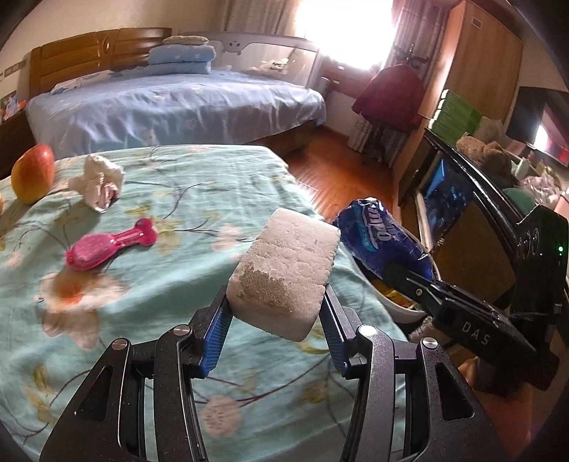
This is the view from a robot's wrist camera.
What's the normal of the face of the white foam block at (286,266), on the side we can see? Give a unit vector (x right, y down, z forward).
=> [0.20, -0.73, -0.65]
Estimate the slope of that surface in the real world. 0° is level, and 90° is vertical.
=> 3°
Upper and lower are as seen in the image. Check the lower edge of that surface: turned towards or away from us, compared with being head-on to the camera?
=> towards us
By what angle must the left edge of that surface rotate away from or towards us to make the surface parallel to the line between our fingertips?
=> turn it 9° away from us
